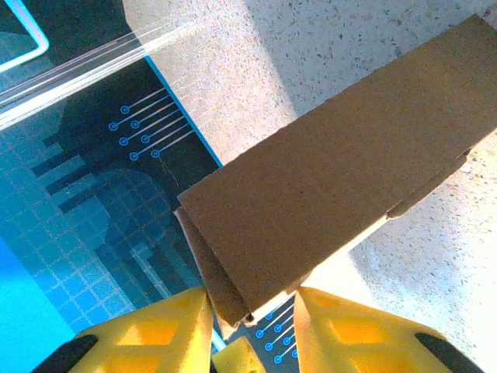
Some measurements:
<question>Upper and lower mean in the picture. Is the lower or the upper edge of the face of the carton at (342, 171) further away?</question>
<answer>upper</answer>
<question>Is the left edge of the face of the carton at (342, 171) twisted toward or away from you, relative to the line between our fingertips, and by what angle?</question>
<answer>1° toward</answer>
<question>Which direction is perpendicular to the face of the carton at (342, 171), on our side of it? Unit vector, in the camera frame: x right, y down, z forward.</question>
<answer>[0.00, -0.41, -0.91]</answer>
